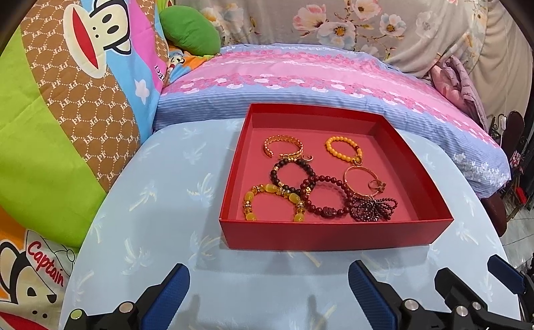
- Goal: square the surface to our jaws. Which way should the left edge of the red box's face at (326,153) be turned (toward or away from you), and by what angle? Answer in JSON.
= {"turn": "toward", "degrees": 1}
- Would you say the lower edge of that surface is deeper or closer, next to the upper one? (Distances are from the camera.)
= Closer.
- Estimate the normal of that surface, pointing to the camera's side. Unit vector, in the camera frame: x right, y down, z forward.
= x=-0.01, y=-0.78, z=-0.63
